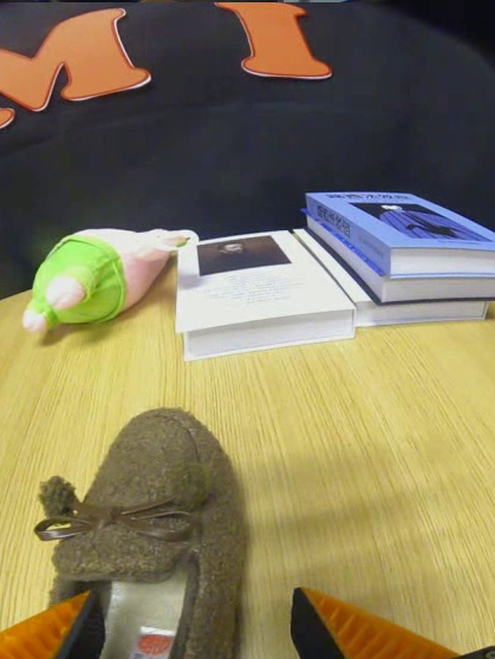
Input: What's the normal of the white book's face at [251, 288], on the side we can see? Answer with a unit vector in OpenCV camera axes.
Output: [-0.12, -0.82, -0.57]
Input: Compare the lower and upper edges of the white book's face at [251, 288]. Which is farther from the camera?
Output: The upper edge.
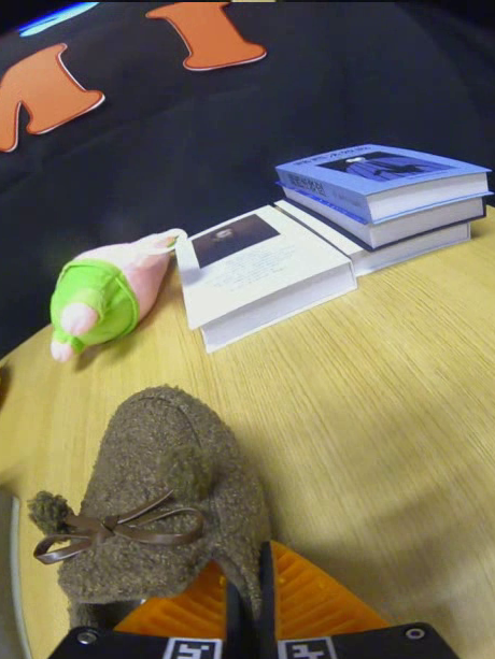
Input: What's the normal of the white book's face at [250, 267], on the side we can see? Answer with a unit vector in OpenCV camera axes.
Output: [-0.38, -0.69, -0.62]
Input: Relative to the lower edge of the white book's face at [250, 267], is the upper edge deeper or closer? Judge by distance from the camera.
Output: Deeper.
